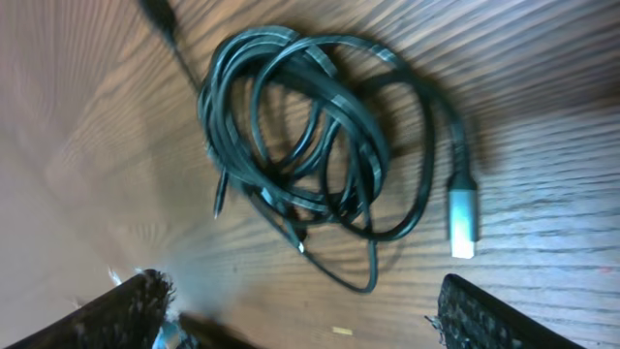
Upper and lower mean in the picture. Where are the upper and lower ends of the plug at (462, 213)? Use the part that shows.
(461, 171) and (463, 258)

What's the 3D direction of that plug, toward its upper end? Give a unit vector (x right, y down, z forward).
x=-0.18, y=-0.94, z=-0.31

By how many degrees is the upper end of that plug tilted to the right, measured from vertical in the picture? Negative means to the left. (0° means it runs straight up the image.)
-2

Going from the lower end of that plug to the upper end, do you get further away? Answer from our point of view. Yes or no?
no

